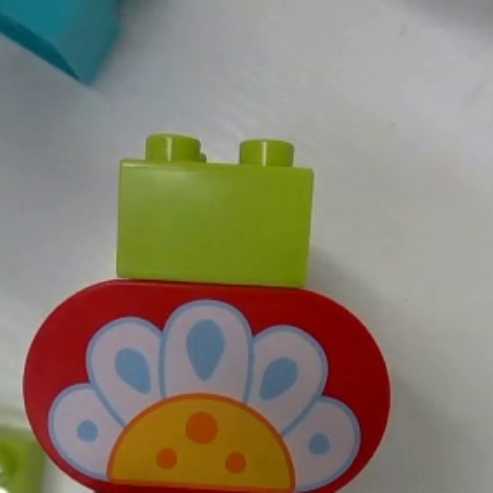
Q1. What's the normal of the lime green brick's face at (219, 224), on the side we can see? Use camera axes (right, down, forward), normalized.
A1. [0.00, -0.02, -1.00]

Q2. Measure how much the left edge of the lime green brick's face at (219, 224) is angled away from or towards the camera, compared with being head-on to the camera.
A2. away from the camera by 2°

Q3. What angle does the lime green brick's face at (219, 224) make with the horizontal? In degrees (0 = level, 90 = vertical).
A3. 6°

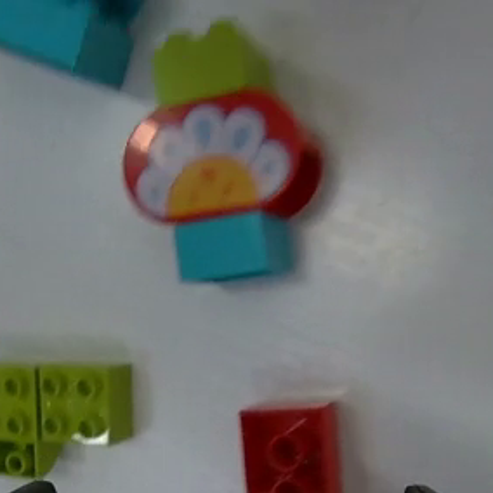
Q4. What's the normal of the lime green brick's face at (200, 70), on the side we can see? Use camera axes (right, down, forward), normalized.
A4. [-0.32, -0.12, -0.94]

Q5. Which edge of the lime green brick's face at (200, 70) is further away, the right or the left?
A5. the left edge

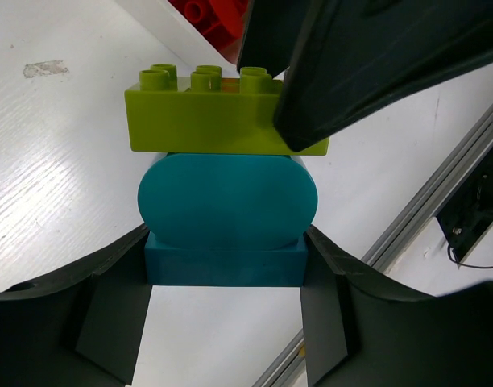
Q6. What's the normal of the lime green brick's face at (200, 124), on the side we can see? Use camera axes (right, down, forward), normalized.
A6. [0.02, 0.43, -0.90]

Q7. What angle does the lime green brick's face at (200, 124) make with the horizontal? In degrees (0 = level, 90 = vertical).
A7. 27°

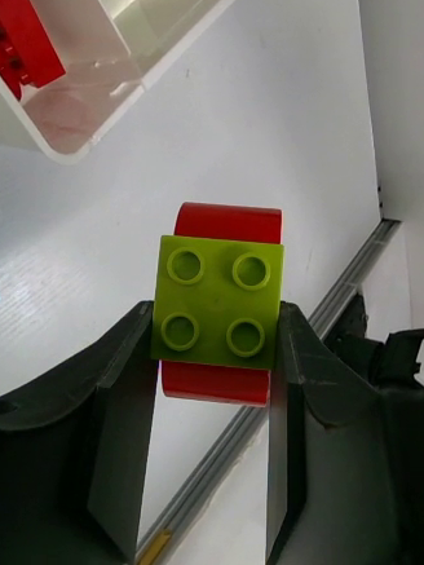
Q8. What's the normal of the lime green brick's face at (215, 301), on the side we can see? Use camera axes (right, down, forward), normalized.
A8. [-0.10, -0.04, -0.99]

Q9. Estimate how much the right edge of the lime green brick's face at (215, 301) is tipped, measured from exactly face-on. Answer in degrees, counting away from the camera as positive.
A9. -5

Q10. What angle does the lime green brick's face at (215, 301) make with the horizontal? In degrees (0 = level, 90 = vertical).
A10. 58°

